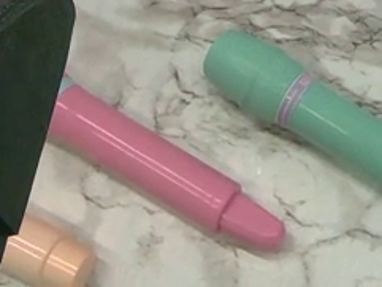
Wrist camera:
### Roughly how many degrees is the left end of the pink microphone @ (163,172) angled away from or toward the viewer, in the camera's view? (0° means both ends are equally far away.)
19 degrees away from the viewer.

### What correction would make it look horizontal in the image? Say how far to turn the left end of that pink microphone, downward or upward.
Turn it 32 degrees downward.

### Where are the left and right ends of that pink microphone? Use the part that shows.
(48,101) and (282,244)

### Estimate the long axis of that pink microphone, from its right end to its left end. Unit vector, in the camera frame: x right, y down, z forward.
[-0.83, -0.47, 0.29]

